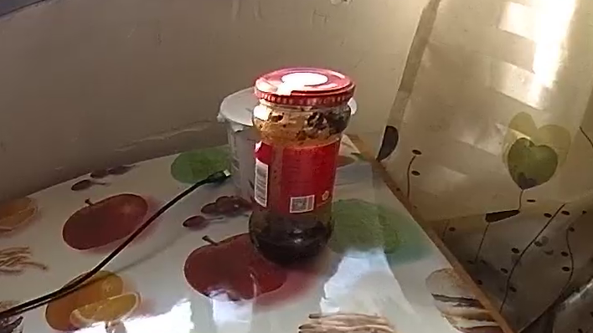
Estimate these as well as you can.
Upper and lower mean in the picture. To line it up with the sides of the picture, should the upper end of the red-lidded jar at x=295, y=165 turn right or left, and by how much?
turn it 7° left

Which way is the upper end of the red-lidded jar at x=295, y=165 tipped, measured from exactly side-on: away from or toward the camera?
toward the camera

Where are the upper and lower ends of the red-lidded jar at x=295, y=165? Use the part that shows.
x=310, y=67 and x=286, y=264

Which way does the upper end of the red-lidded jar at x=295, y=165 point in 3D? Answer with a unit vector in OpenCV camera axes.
x=0.07, y=-0.90, z=-0.42

